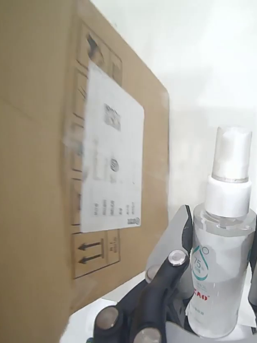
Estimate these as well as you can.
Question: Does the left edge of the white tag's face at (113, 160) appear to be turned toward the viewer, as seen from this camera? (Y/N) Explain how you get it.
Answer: Normal (right, down, forward): (0.81, -0.05, -0.58)
Result: Y

